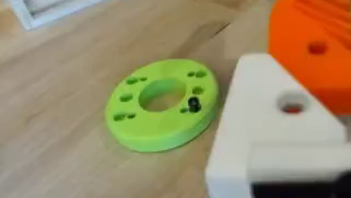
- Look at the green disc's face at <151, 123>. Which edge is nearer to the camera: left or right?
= The right edge
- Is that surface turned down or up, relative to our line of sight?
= Up
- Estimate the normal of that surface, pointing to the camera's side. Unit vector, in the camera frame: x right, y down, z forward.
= [-0.23, -0.65, -0.72]
